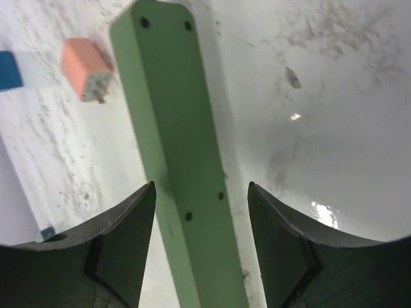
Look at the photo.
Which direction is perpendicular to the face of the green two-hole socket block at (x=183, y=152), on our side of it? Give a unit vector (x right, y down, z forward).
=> (0.69, 0.02, -0.72)
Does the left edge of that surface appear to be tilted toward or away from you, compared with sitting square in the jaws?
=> toward
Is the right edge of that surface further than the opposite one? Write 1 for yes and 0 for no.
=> 1
